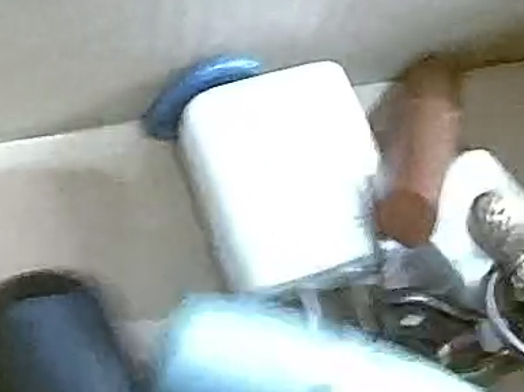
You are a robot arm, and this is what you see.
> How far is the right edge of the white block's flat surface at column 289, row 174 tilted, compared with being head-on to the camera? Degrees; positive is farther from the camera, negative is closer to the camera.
14
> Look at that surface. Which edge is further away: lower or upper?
the upper edge
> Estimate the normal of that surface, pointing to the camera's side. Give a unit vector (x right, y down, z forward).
x=0.20, y=-0.41, z=-0.89
